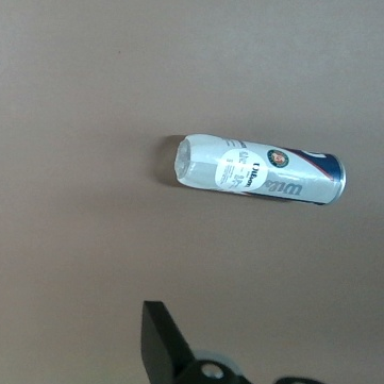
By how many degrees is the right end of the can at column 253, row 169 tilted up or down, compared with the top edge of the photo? 9° down.
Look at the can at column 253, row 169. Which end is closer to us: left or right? The left end.
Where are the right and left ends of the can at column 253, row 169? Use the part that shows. column 345, row 184 and column 175, row 157
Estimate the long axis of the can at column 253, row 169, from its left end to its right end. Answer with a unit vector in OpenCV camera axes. x=0.93, y=0.14, z=0.35
